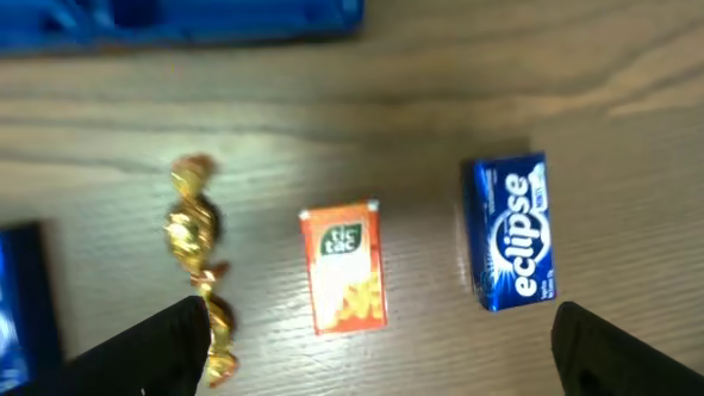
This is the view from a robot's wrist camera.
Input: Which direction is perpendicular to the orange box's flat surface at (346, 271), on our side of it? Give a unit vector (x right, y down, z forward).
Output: x=0.09, y=0.11, z=-0.99
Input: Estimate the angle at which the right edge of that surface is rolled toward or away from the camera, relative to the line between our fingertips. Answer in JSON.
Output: {"direction": "away", "degrees": 12}
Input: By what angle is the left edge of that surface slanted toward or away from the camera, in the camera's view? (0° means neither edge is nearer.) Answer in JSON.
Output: {"direction": "toward", "degrees": 4}
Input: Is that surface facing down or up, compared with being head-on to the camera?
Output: Down.
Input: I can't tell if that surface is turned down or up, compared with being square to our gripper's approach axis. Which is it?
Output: Up.
